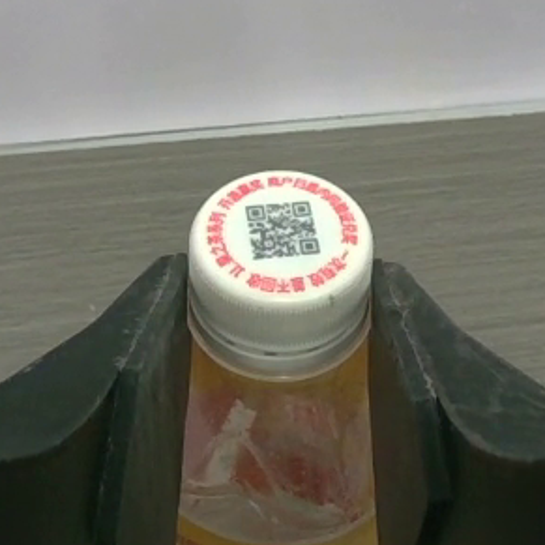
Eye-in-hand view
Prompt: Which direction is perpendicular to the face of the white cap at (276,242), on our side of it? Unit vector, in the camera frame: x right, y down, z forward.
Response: [-0.04, -0.53, -0.85]

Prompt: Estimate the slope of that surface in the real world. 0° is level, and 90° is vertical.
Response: 6 deg

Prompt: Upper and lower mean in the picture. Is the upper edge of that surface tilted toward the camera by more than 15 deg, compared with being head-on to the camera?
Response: nope

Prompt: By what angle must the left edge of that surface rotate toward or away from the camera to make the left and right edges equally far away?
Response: turn it 2 deg toward the camera

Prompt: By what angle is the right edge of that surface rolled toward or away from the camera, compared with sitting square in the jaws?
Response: 2 deg toward

